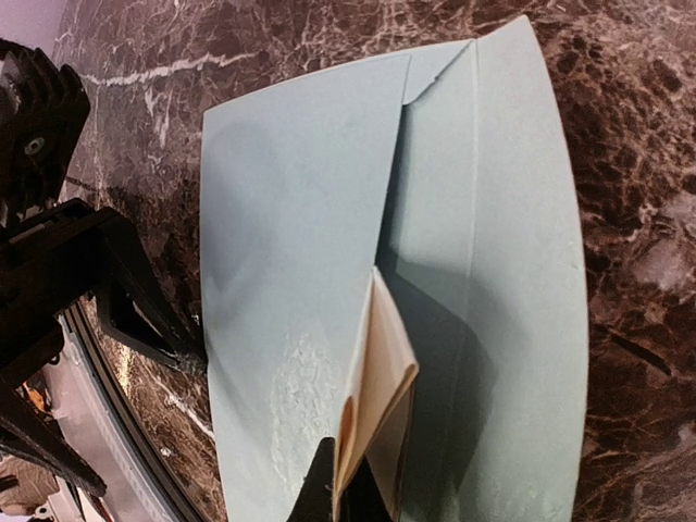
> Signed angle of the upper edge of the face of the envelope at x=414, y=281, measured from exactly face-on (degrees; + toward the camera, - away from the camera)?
7
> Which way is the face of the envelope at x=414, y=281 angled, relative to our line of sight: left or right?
Left
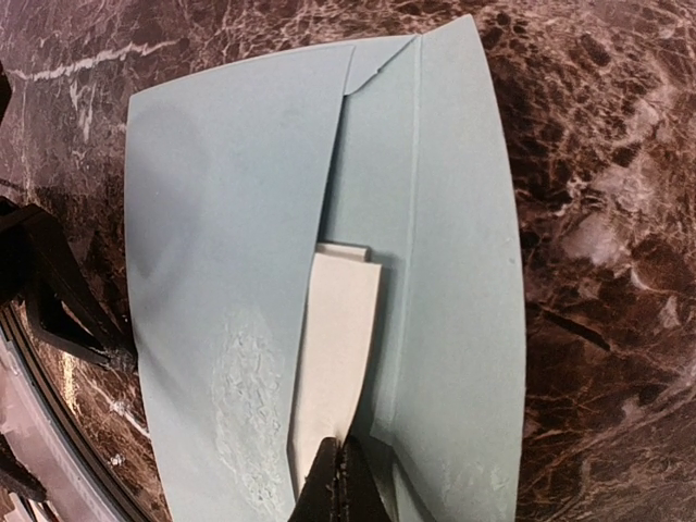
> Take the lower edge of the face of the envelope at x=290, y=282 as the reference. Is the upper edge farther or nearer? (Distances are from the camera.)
Nearer
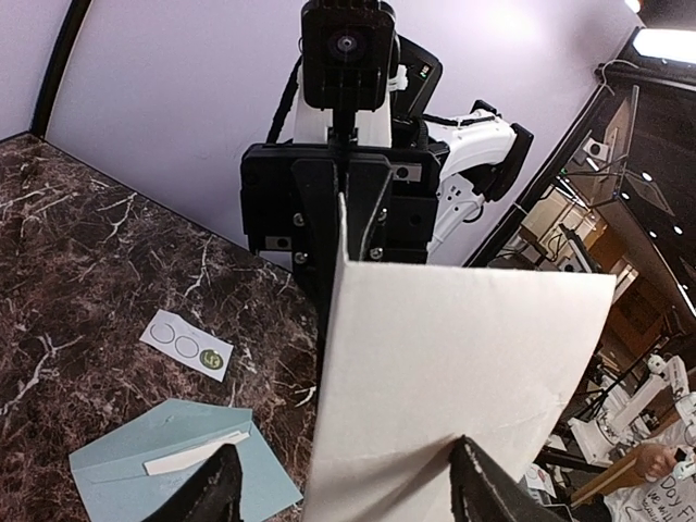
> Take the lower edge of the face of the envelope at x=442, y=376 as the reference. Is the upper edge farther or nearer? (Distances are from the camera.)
Nearer
